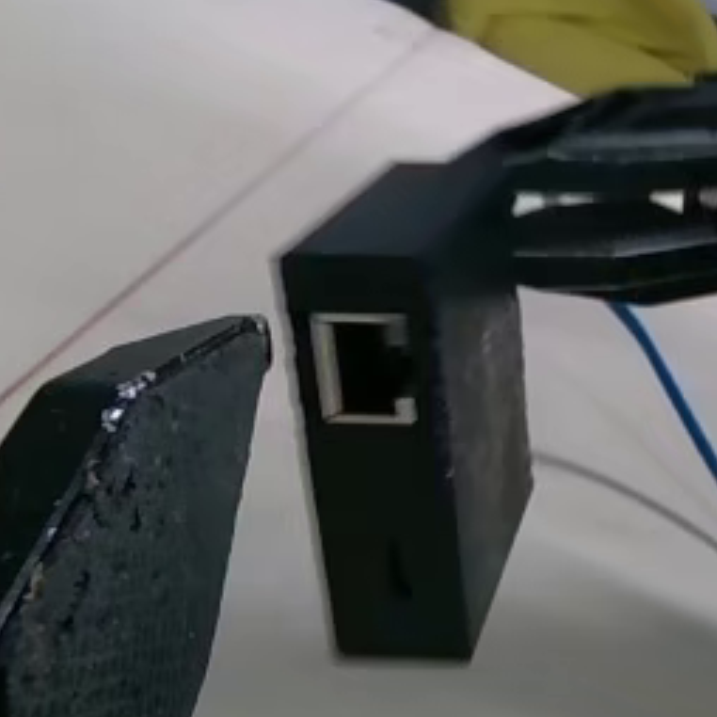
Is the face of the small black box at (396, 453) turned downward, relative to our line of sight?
Yep
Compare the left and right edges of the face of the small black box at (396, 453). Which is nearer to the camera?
Right
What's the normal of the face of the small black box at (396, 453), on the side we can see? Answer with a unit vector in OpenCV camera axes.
[-0.24, 0.42, -0.88]
